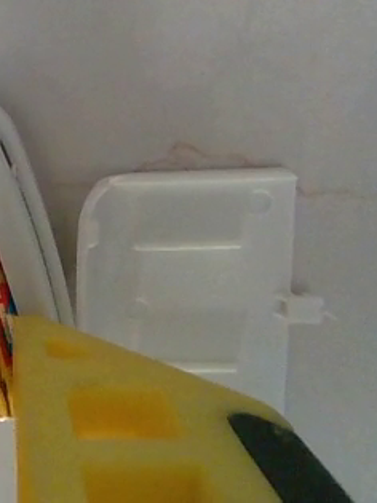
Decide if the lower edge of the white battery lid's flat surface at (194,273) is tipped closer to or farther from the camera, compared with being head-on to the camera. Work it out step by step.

Normal (right, down, forward): [0.17, 0.44, -0.88]
Result: farther

